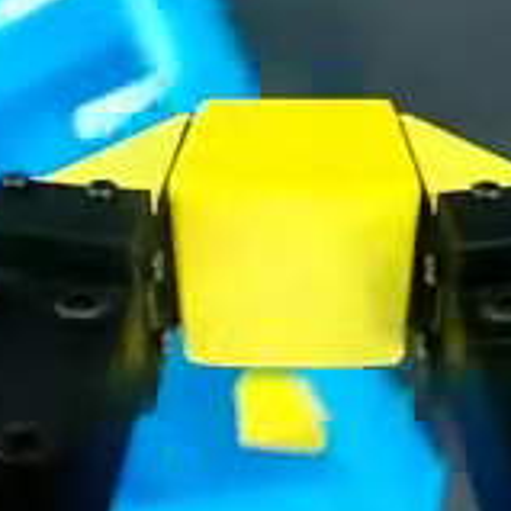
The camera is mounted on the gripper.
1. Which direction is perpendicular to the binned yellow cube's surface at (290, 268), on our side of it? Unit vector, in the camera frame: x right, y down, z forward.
x=-0.11, y=0.56, z=-0.82
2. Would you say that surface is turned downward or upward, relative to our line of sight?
downward
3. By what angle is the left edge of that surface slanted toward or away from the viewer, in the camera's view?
away from the viewer by 5°
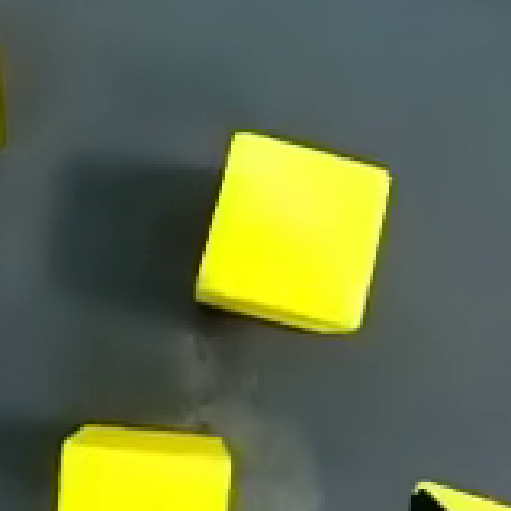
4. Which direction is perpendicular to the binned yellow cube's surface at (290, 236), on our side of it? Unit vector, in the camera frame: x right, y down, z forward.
x=0.10, y=-0.12, z=-0.99
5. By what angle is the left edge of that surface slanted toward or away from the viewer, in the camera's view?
toward the viewer by 9°
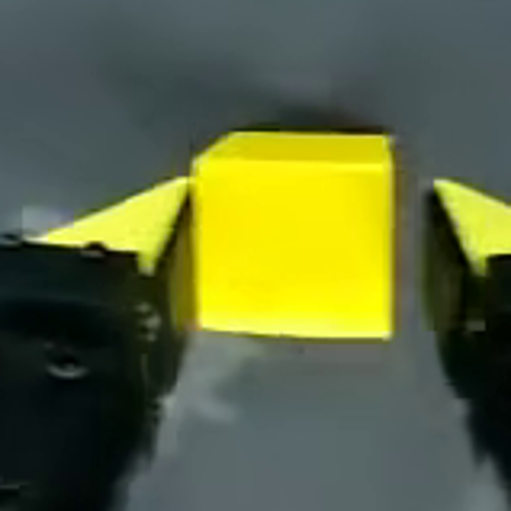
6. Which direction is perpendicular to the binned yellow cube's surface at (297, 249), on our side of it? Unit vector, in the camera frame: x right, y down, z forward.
x=-0.20, y=0.25, z=-0.95
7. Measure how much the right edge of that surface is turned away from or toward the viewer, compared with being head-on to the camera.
toward the viewer by 8°
